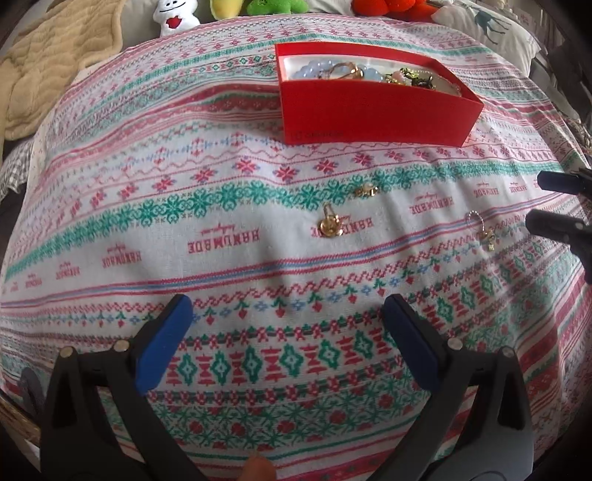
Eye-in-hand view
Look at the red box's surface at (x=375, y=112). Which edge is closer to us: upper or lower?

upper

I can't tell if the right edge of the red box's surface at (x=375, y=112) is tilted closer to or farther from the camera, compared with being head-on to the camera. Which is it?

farther

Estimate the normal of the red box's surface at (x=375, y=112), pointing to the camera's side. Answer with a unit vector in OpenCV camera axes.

x=0.09, y=0.90, z=-0.42

